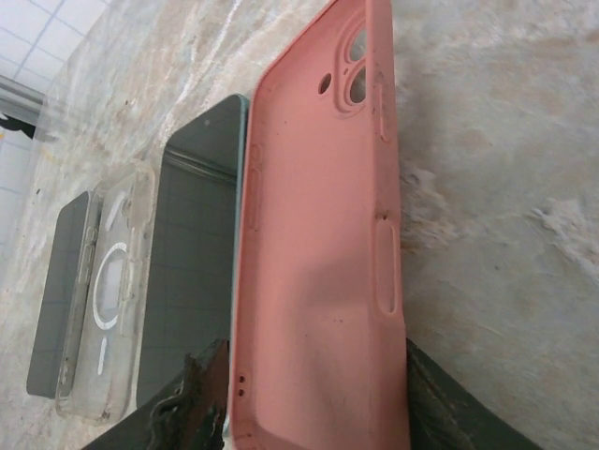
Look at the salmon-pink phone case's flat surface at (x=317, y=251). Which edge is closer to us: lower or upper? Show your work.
Normal (right, down, forward): (-0.76, -0.19, -0.62)
Result: The lower edge

